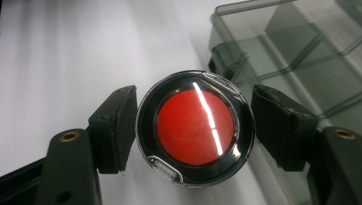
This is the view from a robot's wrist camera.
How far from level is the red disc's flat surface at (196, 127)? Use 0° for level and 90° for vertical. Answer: 12°
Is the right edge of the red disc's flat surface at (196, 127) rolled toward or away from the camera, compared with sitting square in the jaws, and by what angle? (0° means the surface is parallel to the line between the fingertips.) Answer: toward by 2°
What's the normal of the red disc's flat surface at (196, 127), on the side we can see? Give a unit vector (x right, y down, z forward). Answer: [-0.02, -0.26, -0.96]
